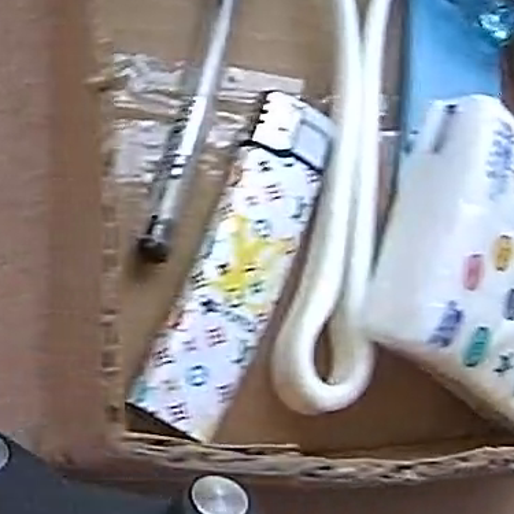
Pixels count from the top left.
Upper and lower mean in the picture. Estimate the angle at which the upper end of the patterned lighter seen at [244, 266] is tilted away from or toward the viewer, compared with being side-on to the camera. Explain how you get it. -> Ends: upper [304, 98]; lower [167, 426]
Axis, lower to upper (right, down, forward): x=0.36, y=-0.85, z=0.39
Result: Away by 23°
